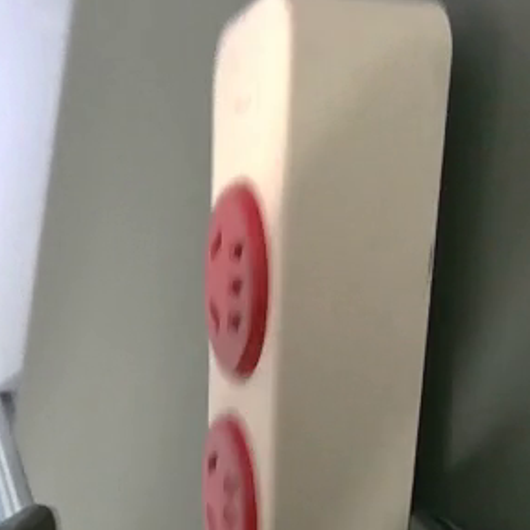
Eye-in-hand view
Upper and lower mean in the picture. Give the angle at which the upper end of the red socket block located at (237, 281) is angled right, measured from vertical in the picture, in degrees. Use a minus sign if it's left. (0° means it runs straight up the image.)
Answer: 1
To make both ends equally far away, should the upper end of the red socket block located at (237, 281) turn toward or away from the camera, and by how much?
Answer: Turn it 2 degrees away from the camera
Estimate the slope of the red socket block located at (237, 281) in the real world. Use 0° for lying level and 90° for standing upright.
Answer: 1 degree
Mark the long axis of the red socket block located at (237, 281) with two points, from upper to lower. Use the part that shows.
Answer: (239, 181) and (236, 377)
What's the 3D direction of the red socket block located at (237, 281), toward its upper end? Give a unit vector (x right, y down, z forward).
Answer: x=0.02, y=-1.00, z=-0.02
